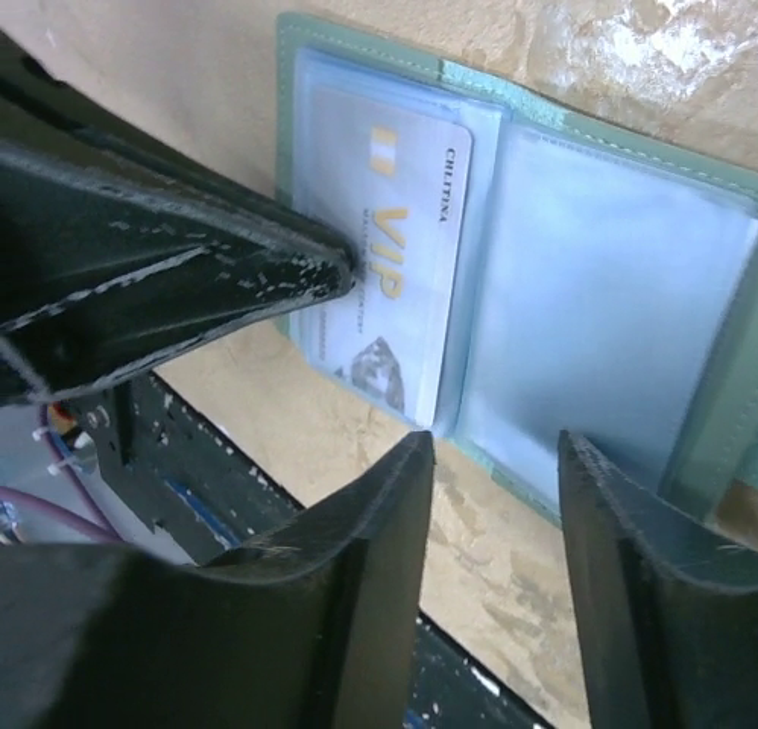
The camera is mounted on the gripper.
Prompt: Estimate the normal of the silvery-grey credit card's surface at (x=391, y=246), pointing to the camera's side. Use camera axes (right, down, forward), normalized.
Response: [-0.69, 0.31, -0.65]

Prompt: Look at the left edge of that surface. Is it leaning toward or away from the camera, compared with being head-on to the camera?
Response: away

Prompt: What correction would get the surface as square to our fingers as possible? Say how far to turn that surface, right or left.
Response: turn it 37 degrees right

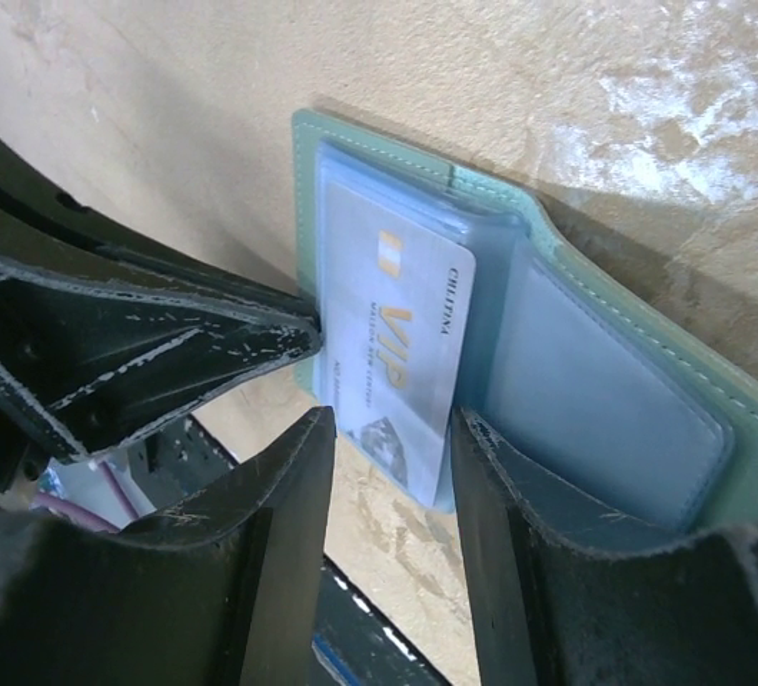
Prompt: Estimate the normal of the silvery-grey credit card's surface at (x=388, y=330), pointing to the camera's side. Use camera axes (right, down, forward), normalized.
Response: [-0.74, 0.34, -0.58]

